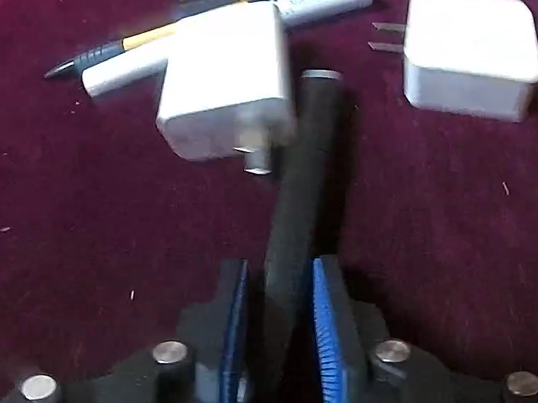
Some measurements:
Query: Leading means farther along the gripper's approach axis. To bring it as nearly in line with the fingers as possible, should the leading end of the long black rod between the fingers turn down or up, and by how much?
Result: Turn it down by 40°
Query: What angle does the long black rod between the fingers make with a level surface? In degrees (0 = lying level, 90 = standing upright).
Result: 3°
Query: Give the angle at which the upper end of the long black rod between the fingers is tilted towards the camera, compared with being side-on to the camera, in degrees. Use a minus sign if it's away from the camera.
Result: -29
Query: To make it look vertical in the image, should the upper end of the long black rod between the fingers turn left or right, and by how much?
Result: Turn it left by 10°
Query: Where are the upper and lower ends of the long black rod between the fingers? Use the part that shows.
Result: 323,69 and 265,393
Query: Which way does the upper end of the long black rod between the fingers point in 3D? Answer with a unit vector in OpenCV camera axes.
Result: (0.19, -0.86, 0.47)
